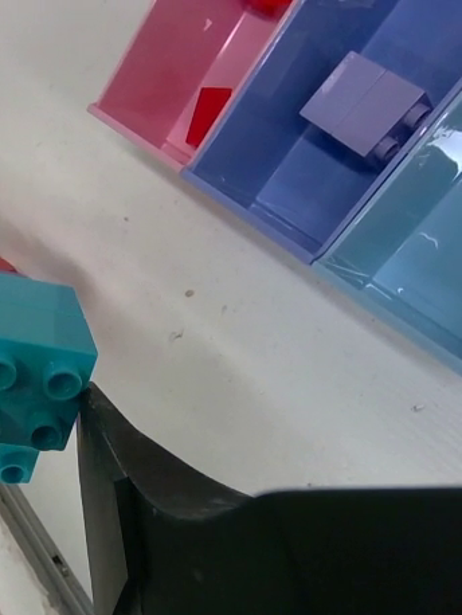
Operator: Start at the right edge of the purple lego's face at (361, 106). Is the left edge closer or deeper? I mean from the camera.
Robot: Deeper
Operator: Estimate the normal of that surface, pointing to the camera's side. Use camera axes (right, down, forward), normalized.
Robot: x=-0.41, y=-0.03, z=-0.91
